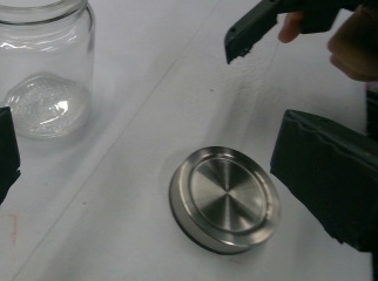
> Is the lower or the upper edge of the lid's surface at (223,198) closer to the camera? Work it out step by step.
Normal (right, down, forward): (0.36, -0.53, -0.77)
Result: Lower.
